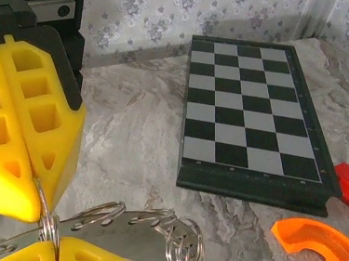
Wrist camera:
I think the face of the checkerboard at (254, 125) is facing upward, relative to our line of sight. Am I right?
Yes.
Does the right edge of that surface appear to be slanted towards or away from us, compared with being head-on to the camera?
Away.
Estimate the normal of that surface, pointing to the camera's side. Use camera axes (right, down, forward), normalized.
[0.17, -0.74, -0.65]
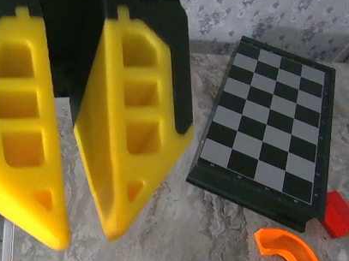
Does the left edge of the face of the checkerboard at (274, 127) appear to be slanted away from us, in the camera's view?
No.
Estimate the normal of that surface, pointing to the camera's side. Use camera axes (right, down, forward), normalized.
[0.32, -0.66, -0.68]
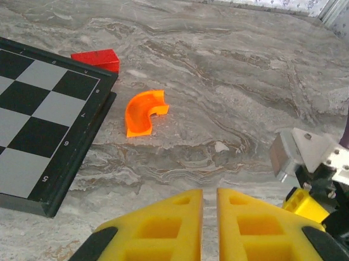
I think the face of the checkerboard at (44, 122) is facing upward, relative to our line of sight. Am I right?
Yes.
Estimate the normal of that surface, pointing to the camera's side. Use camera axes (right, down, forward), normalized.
[0.22, -0.57, -0.79]
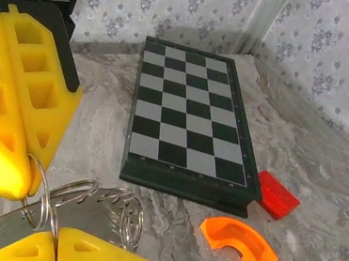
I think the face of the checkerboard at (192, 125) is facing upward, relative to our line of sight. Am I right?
Yes.
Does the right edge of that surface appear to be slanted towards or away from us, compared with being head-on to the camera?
Away.
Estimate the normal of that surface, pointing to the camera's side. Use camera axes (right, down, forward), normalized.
[0.35, -0.71, -0.61]
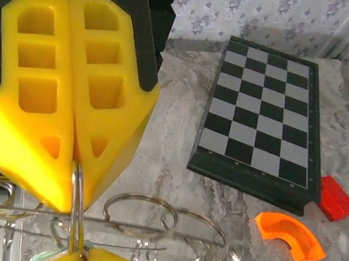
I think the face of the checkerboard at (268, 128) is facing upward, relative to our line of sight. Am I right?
Yes.
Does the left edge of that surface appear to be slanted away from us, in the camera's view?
No.
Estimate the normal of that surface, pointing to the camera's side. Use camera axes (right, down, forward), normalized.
[0.30, -0.65, -0.70]
